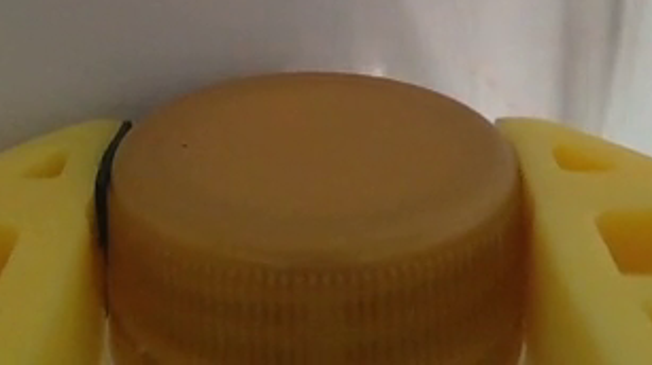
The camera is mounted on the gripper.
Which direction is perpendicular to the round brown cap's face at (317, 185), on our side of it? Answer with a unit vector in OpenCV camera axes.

(0.02, -0.83, -0.55)

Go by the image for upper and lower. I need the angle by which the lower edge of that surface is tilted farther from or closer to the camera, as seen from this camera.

Closer by 56°.

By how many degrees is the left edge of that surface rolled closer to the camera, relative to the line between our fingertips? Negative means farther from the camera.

2

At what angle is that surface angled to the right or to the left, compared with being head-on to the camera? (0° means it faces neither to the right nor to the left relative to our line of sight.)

Right by 2°.

